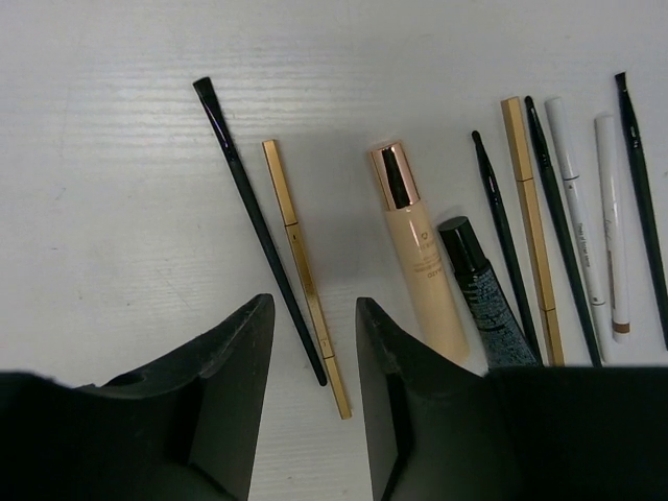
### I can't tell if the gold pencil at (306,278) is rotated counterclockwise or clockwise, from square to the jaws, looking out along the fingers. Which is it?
CCW

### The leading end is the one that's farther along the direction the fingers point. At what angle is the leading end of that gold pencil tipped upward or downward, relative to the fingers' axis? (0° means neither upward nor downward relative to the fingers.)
Up by 56 degrees

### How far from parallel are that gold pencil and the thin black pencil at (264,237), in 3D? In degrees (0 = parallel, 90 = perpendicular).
5 degrees

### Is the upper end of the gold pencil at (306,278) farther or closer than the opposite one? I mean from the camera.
Closer

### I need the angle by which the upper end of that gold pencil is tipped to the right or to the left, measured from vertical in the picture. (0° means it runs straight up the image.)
Left by 16 degrees

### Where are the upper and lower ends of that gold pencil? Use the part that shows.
(268,140) and (346,419)

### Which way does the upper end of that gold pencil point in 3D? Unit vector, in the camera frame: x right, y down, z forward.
[-0.24, -0.94, -0.26]

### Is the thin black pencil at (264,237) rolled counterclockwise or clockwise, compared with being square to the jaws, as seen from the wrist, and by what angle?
CCW by 23 degrees

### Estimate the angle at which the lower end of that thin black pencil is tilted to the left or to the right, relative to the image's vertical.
Right by 22 degrees

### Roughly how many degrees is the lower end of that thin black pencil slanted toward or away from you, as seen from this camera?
Away by 12 degrees

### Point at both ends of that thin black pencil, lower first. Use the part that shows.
(325,385) and (200,78)

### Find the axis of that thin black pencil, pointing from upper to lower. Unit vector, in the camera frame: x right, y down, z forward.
[0.33, 0.91, 0.27]

